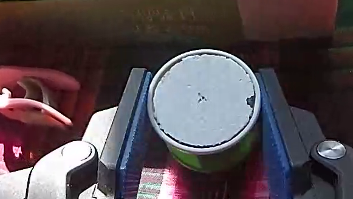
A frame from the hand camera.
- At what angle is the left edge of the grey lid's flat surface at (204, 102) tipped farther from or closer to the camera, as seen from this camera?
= farther from the camera by 5 deg
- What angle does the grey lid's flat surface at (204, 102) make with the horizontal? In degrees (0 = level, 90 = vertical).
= 7 deg
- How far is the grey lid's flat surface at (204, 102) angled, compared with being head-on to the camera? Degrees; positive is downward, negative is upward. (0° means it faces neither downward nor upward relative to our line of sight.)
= -23
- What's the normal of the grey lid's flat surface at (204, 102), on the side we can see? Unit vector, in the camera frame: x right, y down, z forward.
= (-0.15, -0.40, -0.90)
